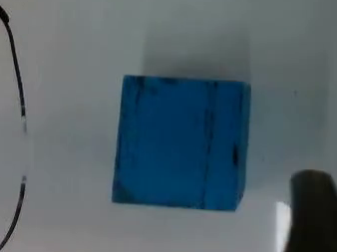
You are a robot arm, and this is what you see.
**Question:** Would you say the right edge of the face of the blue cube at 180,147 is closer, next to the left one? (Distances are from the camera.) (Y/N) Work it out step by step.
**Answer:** Normal (right, down, forward): [-0.17, -0.02, -0.99]
Result: Y

